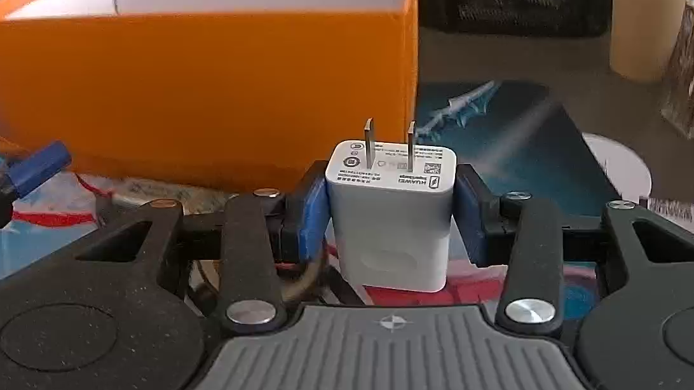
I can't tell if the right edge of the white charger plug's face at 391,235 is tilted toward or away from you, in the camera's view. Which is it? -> Toward me.
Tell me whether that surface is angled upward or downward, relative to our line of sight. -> Downward.
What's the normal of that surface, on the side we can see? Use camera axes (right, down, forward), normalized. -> (-0.23, 0.63, -0.74)
